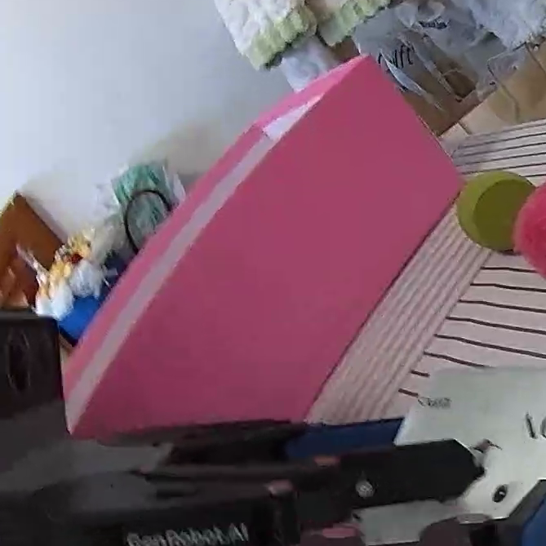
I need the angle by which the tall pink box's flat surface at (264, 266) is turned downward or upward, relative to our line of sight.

1 degree up

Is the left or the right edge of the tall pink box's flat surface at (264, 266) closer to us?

Left

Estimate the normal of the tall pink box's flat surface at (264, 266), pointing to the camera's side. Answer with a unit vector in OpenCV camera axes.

x=0.36, y=-0.01, z=-0.93

